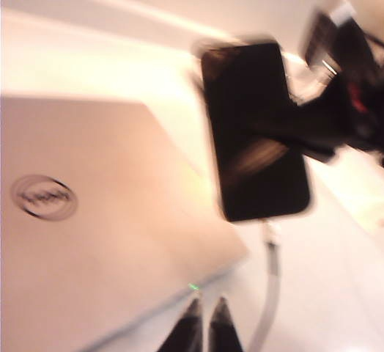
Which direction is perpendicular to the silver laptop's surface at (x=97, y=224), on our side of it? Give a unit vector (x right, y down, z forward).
(0.47, -0.62, -0.62)
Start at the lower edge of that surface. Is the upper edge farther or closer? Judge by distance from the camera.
Farther
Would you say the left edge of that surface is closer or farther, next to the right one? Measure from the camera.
Closer
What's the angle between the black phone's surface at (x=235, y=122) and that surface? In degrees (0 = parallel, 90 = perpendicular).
48°
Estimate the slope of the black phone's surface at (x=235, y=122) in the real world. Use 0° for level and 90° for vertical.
49°
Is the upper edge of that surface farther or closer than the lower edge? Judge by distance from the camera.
Farther
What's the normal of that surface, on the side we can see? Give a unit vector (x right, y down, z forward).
(0.00, -0.08, -1.00)
